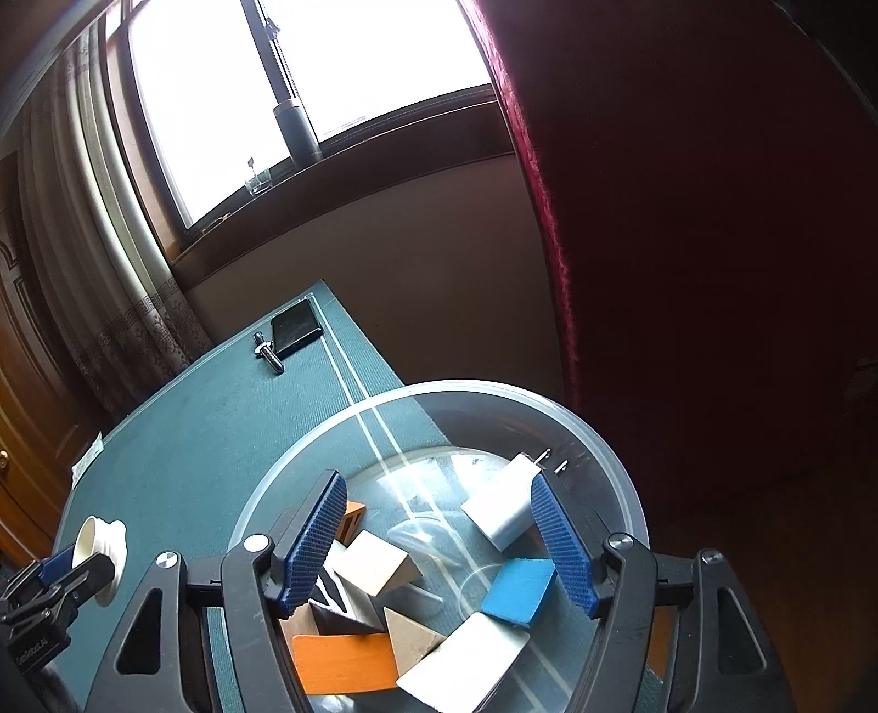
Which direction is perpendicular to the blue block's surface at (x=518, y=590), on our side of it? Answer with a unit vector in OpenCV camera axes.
[-0.77, -0.63, -0.05]

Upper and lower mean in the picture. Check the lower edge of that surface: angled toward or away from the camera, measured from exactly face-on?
Toward the camera

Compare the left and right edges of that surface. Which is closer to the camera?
The right edge

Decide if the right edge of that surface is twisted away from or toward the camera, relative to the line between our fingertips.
Toward the camera

